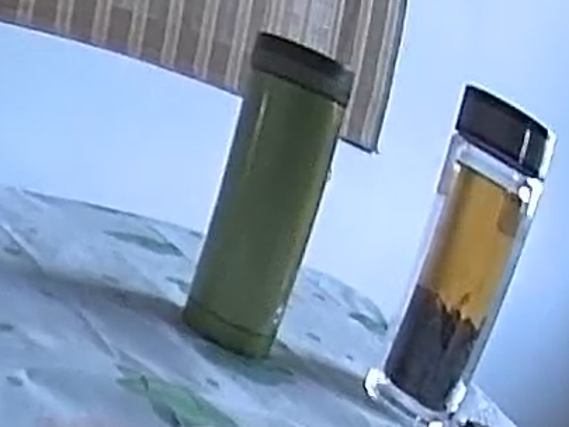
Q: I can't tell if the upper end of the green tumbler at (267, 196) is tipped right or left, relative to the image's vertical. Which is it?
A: right
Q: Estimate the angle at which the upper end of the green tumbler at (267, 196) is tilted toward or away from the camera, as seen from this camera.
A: 4° toward
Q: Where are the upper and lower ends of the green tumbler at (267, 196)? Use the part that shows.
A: (306, 46) and (218, 345)
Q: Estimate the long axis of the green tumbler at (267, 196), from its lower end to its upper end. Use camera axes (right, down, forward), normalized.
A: x=0.36, y=-0.93, z=-0.08
